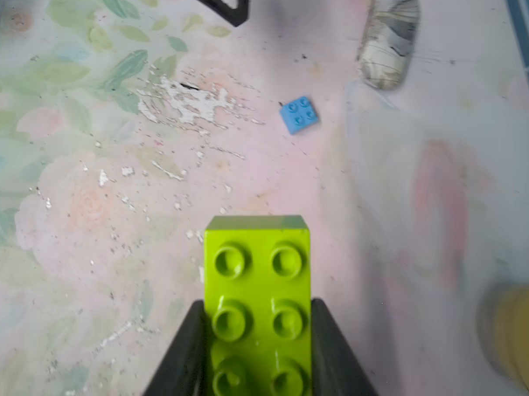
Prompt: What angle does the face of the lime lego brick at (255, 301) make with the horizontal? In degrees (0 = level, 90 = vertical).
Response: 16 degrees.

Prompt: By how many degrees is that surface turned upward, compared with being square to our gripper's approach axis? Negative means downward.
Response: 29

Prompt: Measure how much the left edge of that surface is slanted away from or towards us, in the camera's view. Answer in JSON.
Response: {"direction": "towards", "degrees": 1}

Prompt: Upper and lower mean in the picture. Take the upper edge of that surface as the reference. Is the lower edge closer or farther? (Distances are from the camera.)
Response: Farther.

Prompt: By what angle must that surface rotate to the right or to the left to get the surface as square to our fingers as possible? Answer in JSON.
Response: {"turn": "none", "degrees": 0}

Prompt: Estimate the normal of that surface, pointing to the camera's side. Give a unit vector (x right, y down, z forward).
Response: [0.05, 0.13, -0.99]

